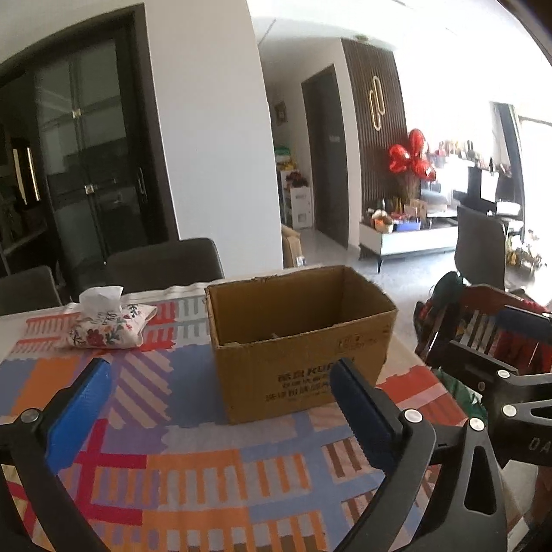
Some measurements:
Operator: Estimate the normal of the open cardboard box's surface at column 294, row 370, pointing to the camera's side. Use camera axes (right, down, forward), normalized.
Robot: [0.27, 0.43, -0.86]
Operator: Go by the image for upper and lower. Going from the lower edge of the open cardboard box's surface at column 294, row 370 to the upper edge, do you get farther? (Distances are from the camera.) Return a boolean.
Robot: false
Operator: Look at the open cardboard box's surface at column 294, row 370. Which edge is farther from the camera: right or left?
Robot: right
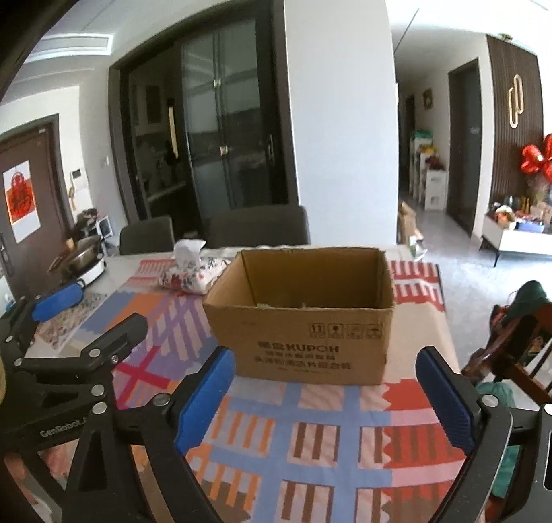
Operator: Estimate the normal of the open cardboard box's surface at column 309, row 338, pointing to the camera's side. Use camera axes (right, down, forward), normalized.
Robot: [-0.27, 0.50, -0.82]
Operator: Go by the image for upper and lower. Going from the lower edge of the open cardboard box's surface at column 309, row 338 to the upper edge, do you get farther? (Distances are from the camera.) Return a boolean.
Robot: false
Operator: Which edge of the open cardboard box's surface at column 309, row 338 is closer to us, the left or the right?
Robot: right
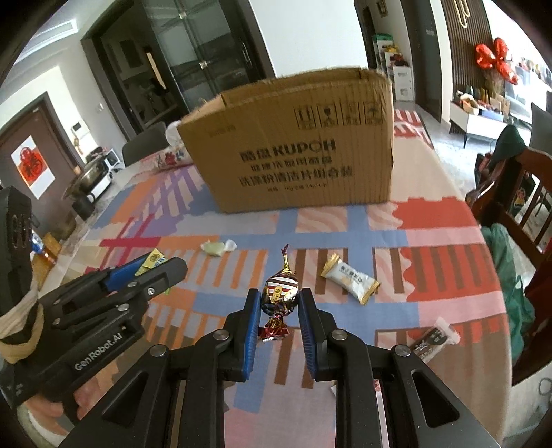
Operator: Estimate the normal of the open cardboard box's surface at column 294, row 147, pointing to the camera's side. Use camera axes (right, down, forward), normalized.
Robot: [-0.18, 0.75, -0.63]
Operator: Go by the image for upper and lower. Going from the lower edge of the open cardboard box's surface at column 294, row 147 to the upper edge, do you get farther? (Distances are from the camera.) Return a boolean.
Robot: false
